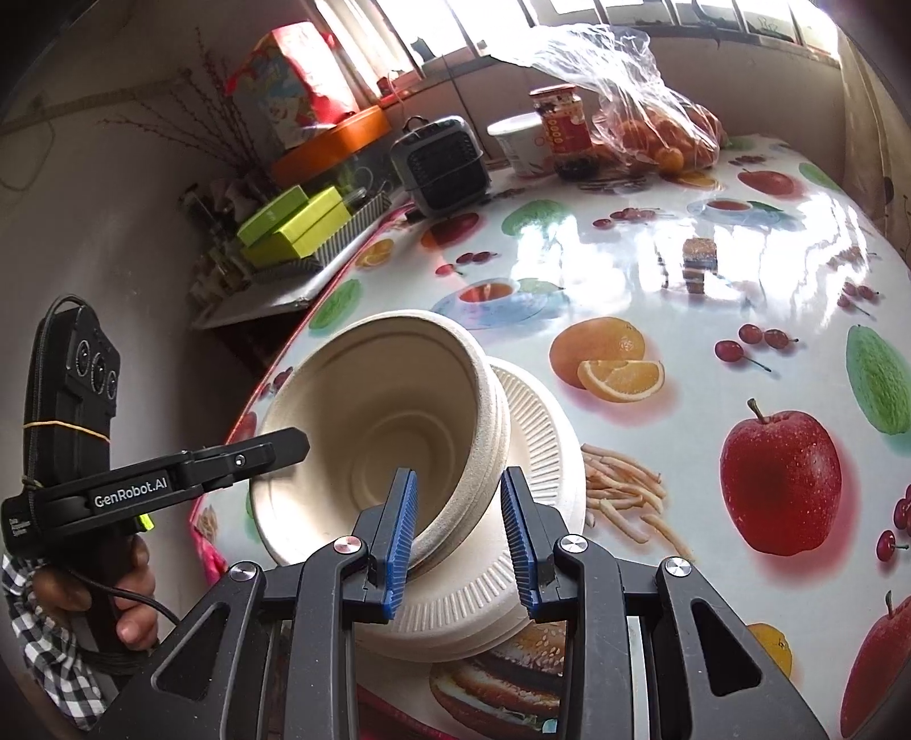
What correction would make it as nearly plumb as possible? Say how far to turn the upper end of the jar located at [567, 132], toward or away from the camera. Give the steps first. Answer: Ends: upper [551, 85]; lower [581, 179]
Axis, lower to upper (right, down, forward): [-0.38, -0.64, -0.66]
Up: [-0.40, -0.63, -0.67]
Result: turn it toward the camera by 1 deg
